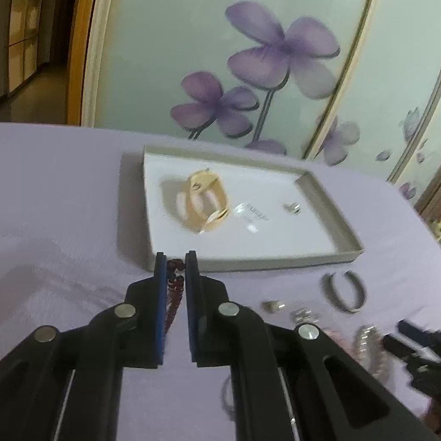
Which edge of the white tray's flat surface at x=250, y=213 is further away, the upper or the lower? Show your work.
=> Normal (right, down, forward): (0.34, -0.68, -0.66)
Result: the upper edge
